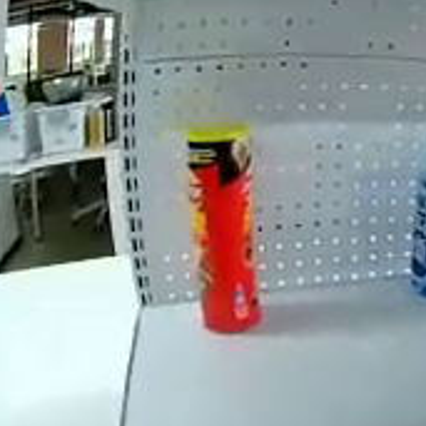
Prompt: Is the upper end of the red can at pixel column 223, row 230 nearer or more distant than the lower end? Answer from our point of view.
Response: nearer

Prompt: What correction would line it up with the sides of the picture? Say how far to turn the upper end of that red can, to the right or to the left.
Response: turn it to the right by 4 degrees

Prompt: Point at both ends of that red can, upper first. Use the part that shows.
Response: column 218, row 127 and column 235, row 332

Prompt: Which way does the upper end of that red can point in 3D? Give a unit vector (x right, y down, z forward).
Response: (-0.09, -0.95, -0.29)

